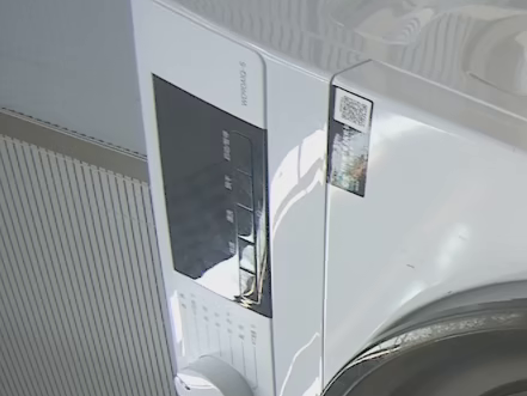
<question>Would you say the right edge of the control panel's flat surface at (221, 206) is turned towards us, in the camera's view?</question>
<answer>yes</answer>
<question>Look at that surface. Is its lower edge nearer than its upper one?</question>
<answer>no</answer>
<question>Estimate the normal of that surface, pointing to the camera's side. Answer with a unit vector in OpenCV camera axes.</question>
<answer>[-0.67, 0.30, -0.68]</answer>
